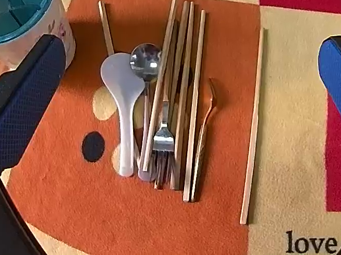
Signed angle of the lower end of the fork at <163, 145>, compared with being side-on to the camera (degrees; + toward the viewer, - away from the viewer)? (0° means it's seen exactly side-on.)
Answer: 6
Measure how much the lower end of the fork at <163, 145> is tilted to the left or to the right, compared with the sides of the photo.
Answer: Left by 2°
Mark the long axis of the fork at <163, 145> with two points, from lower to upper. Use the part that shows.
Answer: <162, 189> and <165, 100>
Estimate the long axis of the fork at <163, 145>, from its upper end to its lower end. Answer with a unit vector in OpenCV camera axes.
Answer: [-0.04, 0.99, -0.15]
